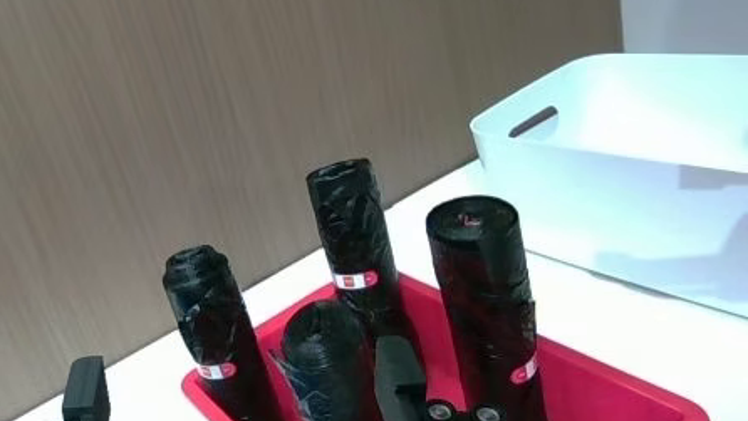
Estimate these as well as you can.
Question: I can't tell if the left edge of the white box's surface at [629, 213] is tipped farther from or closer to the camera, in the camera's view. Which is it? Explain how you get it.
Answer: Normal (right, down, forward): [-0.71, 0.49, -0.51]
Result: farther

